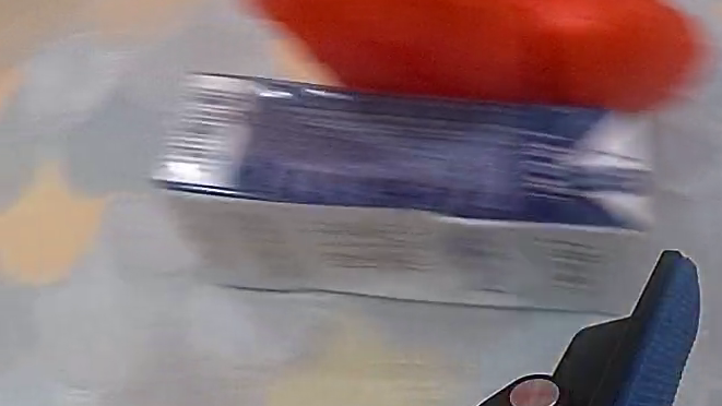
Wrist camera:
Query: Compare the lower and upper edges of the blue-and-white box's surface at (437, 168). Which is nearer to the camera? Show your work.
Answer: Normal (right, down, forward): [-0.19, -0.35, -0.92]
Result: lower
